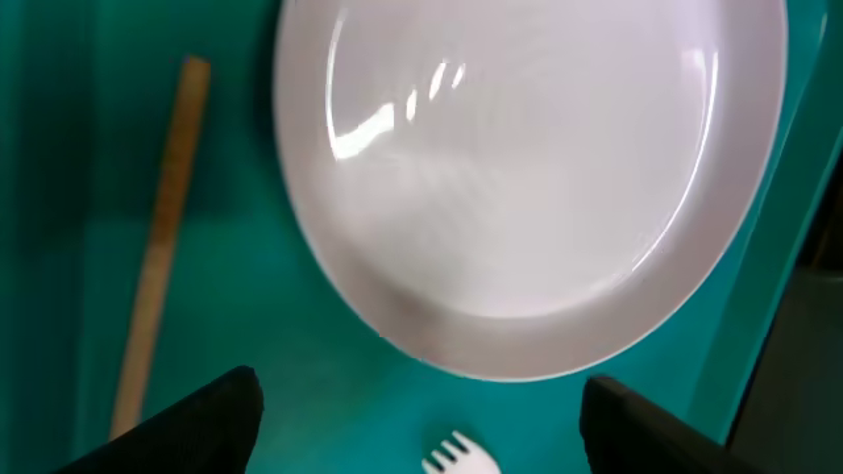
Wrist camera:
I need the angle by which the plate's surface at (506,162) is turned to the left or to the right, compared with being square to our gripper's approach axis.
20° right
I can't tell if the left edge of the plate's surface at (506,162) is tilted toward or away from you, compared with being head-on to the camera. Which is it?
toward
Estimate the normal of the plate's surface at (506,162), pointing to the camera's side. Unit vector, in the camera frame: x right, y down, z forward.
x=0.33, y=0.23, z=-0.92
